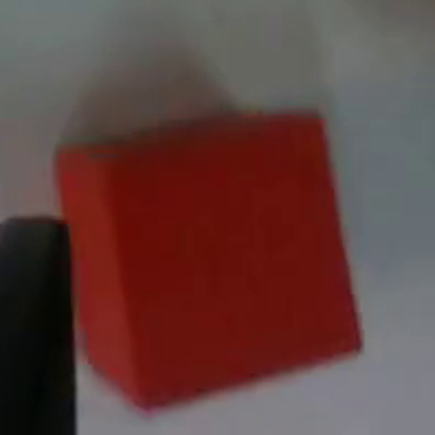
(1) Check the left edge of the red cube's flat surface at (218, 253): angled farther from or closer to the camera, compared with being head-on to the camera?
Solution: closer to the camera
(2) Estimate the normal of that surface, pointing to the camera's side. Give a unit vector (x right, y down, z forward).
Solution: (0.32, 0.04, -0.95)
